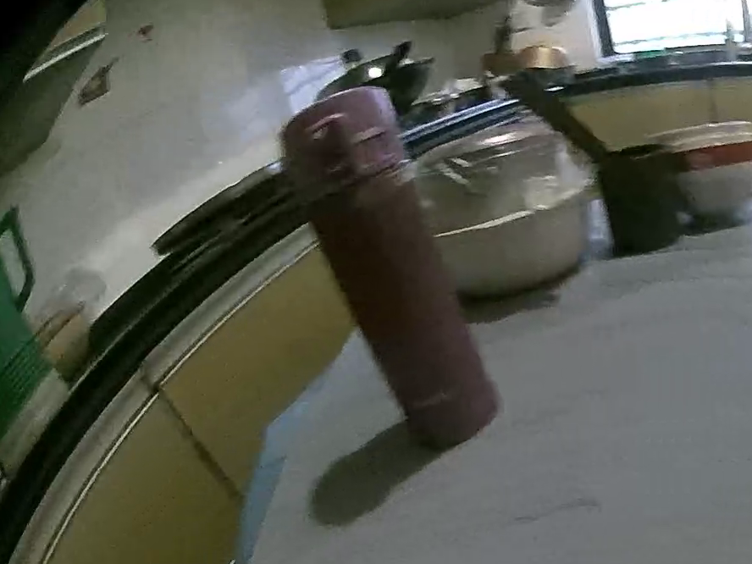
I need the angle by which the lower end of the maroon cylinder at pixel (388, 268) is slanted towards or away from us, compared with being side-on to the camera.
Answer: away by 18°
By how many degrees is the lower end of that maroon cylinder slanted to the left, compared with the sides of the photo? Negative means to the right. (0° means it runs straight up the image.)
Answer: -23
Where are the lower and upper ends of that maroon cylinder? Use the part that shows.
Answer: (467, 438) and (324, 98)
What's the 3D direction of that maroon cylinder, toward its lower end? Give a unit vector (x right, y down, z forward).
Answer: (0.43, 0.86, 0.29)
